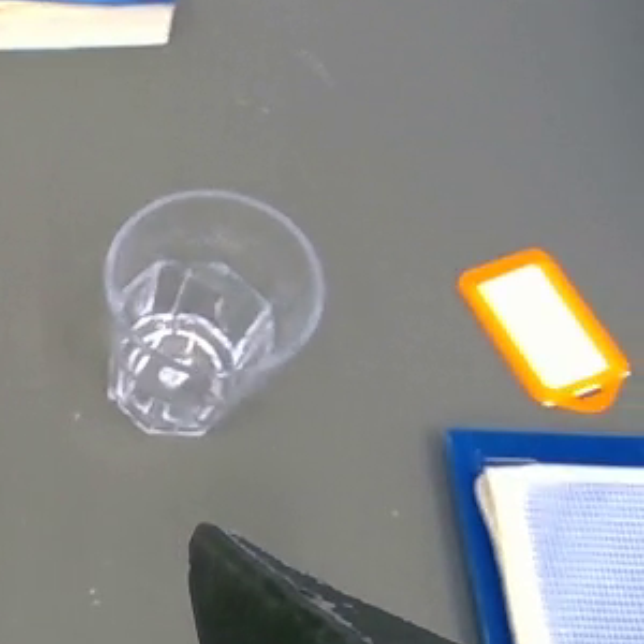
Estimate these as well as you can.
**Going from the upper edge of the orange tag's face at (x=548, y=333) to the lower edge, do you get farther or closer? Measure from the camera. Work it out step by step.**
Normal (right, down, forward): (0.30, -0.46, -0.84)
Result: closer

